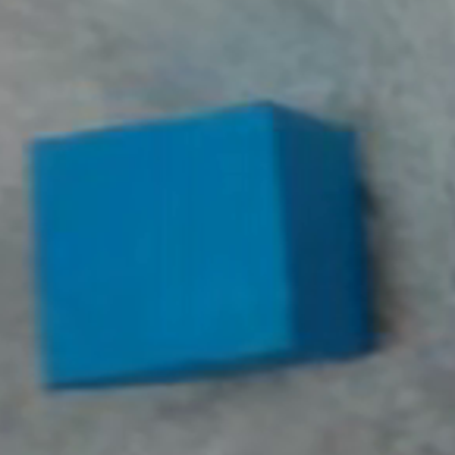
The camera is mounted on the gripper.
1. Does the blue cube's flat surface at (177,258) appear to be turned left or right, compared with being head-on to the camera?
Left
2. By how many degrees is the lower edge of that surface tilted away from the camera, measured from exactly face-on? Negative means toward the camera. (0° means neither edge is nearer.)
-4
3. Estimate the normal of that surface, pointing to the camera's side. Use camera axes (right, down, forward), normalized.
[-0.35, -0.08, -0.93]
